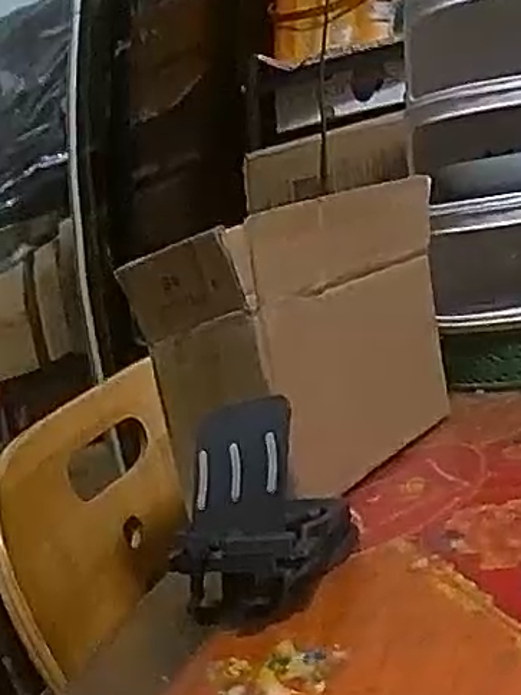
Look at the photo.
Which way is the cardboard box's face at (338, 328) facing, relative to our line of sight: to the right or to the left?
right
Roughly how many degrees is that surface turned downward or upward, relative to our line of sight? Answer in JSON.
{"direction": "up", "degrees": 8}
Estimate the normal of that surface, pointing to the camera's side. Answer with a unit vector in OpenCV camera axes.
x=0.72, y=-0.09, z=-0.69
